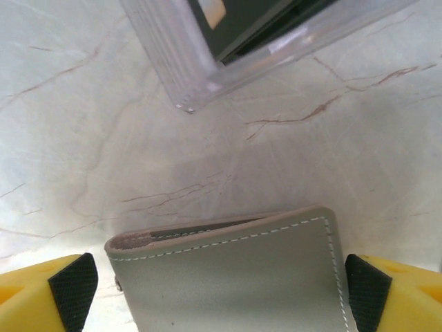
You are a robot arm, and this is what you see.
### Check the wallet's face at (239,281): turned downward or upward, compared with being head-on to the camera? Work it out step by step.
Normal (right, down, forward): (-0.01, 0.23, -0.97)
Result: Down

